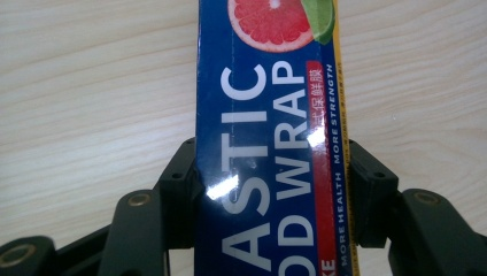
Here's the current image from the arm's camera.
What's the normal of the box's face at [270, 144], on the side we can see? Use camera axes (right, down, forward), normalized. [-0.05, -0.19, -0.98]
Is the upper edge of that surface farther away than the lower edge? Yes.
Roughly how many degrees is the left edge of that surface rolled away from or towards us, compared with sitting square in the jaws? 3° away.
